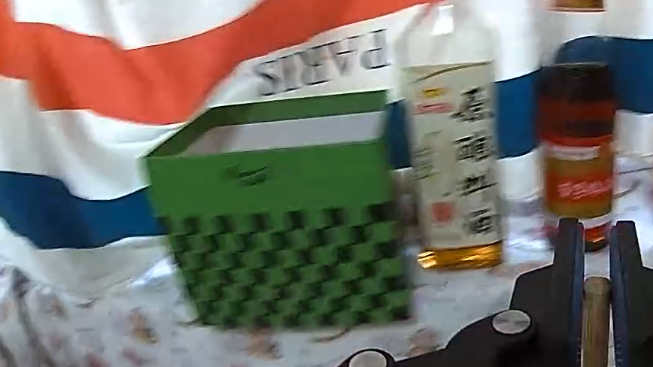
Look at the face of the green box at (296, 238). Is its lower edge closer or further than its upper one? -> Further
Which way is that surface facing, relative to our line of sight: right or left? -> Left
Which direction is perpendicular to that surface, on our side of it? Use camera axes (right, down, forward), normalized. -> (-0.17, 0.40, -0.90)
